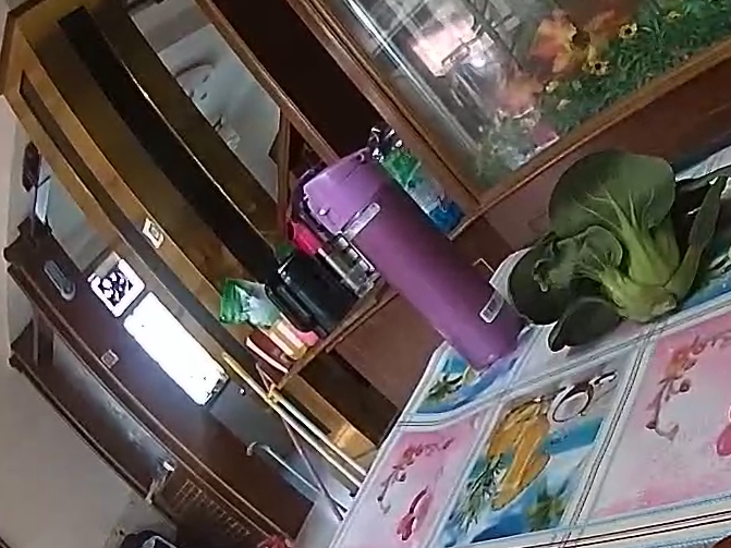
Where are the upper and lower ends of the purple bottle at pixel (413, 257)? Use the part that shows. (323, 161) and (507, 351)
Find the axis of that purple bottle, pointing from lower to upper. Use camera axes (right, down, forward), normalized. x=-0.72, y=-0.69, z=-0.06
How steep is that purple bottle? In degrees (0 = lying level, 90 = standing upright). 89°.
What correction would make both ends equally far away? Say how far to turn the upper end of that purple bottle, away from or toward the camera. Turn it 6° away from the camera.
